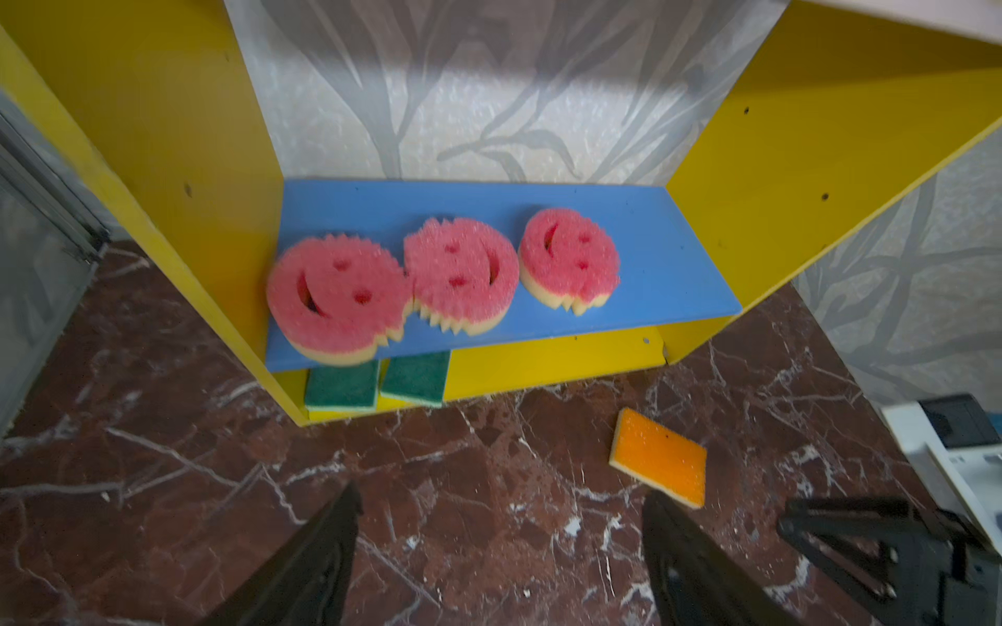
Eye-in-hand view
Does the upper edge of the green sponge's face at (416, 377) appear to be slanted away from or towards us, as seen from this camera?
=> away from us
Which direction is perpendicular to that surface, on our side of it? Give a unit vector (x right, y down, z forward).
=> (0.22, -0.51, -0.83)
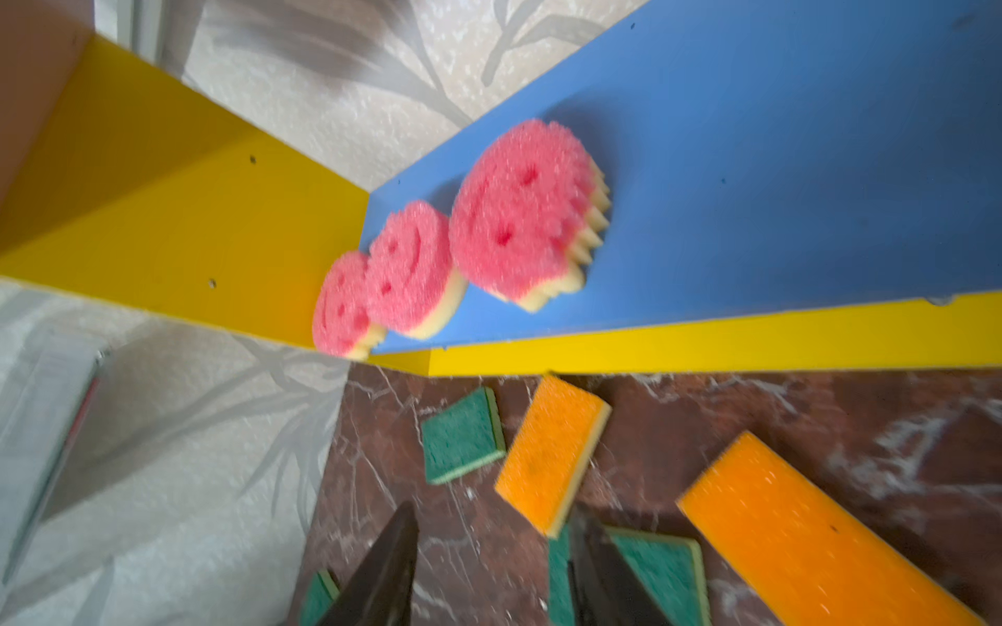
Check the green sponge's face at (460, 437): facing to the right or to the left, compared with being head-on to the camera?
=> to the left
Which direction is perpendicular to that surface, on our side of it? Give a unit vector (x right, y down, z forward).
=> (-0.63, -0.28, -0.72)
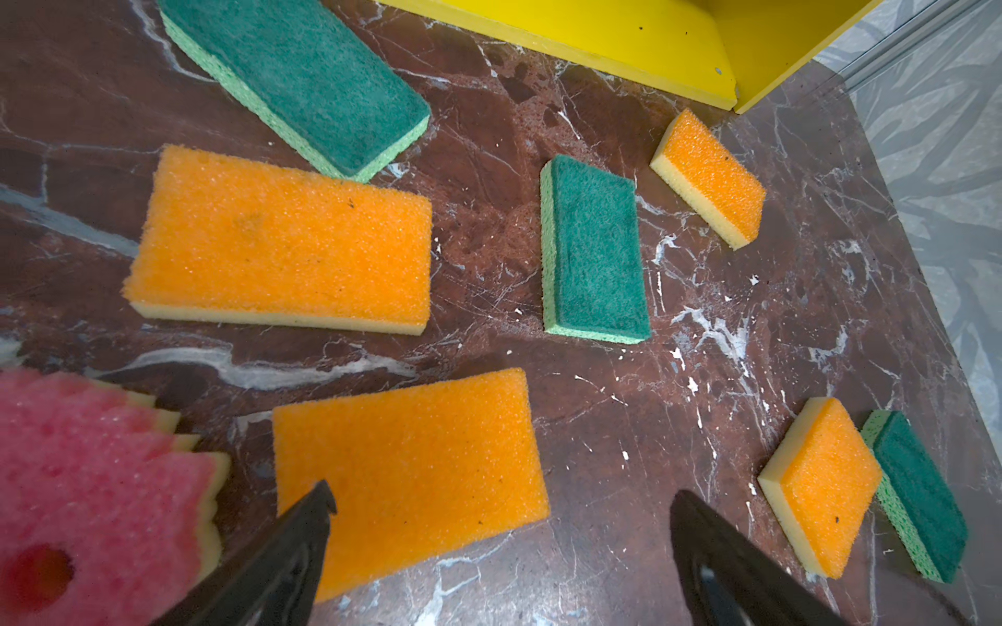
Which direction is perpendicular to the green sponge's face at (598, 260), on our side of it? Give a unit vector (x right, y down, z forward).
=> (0.39, -0.29, -0.88)
